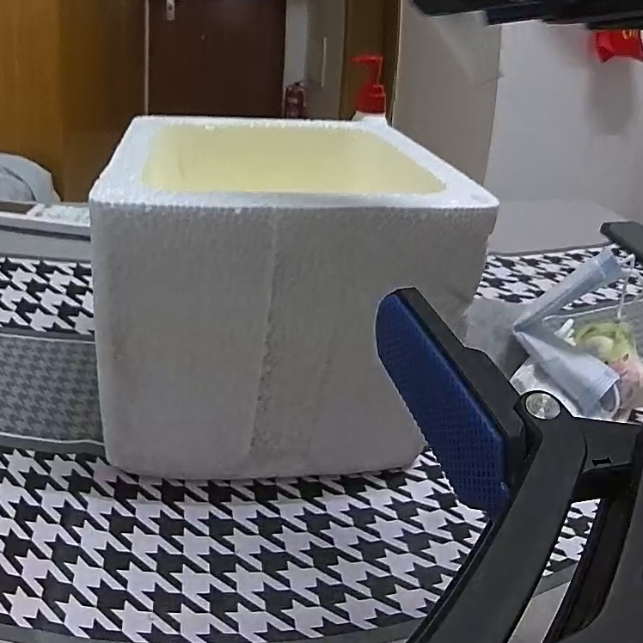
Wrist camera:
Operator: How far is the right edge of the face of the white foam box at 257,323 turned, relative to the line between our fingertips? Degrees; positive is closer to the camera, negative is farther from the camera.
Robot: 4
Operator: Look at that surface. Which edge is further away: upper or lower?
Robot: Lower.
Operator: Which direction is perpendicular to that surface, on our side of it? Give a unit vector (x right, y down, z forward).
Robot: (0.22, 0.55, -0.80)
